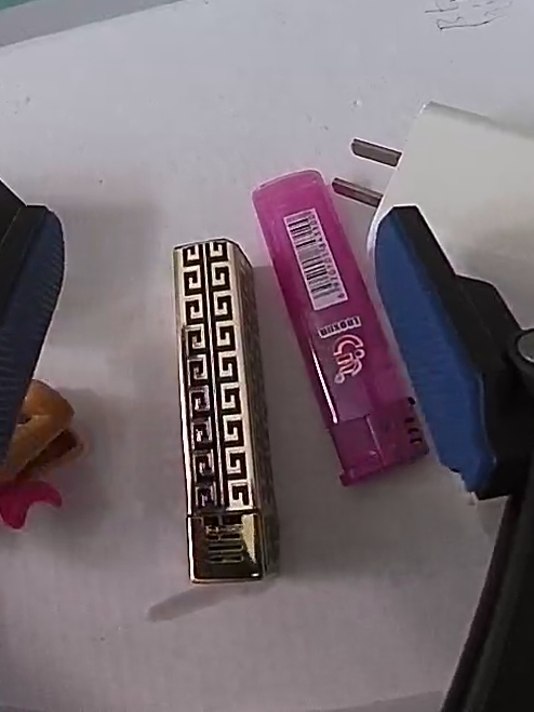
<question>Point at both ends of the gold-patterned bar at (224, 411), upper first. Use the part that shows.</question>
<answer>(210, 239) and (238, 581)</answer>
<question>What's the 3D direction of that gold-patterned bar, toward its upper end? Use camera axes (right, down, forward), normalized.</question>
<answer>(-0.11, -0.97, 0.24)</answer>
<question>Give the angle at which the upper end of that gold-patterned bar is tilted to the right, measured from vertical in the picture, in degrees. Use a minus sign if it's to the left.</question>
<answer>-5</answer>
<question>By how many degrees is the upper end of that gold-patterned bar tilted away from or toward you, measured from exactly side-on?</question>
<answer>10° away</answer>
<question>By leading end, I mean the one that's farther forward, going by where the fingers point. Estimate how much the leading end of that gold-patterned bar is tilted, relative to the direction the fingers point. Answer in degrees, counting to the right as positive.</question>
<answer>-5</answer>
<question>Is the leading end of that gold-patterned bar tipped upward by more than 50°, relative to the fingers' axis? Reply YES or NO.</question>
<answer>NO</answer>
